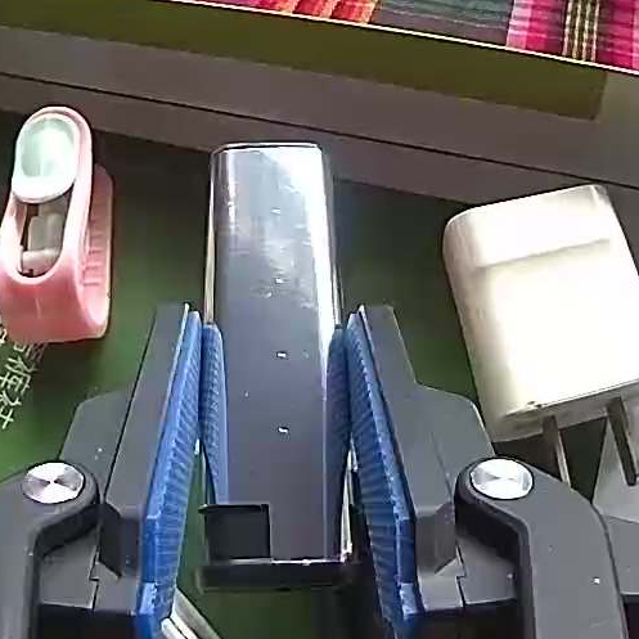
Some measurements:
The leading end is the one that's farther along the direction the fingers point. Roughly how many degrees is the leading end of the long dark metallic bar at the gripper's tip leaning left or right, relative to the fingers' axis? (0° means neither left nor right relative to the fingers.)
Left by 1°

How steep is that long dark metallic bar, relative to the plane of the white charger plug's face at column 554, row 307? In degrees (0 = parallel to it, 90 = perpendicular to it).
3°

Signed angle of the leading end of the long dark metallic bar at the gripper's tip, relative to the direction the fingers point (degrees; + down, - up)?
-37

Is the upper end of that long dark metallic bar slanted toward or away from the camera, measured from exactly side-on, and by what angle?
Away from the camera by 24°

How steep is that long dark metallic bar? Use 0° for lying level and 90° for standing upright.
1°

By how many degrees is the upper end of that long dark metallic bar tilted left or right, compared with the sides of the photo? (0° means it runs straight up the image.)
Left by 1°

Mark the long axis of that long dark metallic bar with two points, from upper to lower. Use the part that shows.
column 270, row 145 and column 279, row 588

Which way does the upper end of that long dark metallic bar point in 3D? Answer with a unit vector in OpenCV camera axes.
x=-0.05, y=-0.91, z=0.42

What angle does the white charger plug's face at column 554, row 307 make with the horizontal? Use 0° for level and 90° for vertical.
4°

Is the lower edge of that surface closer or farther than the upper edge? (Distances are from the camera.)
Closer

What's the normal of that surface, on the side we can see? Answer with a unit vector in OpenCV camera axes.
x=-0.07, y=-0.37, z=-0.93

